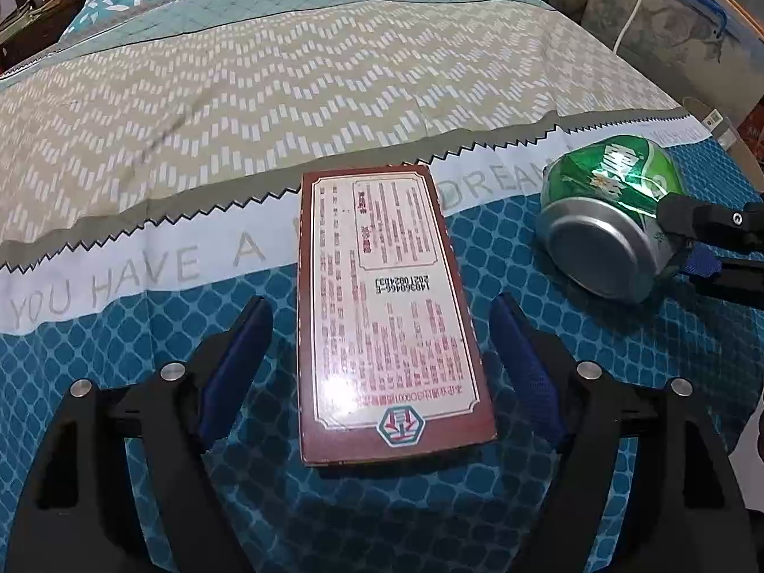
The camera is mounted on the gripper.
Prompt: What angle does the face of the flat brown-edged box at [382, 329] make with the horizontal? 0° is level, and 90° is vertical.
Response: 5°

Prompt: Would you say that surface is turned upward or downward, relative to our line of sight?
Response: up

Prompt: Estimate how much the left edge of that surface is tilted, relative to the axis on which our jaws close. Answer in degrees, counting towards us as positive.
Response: 2

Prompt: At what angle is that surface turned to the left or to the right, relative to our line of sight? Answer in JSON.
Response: {"direction": "right", "degrees": 3}

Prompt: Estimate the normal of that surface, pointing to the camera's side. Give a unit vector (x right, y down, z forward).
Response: (0.04, -0.49, -0.87)

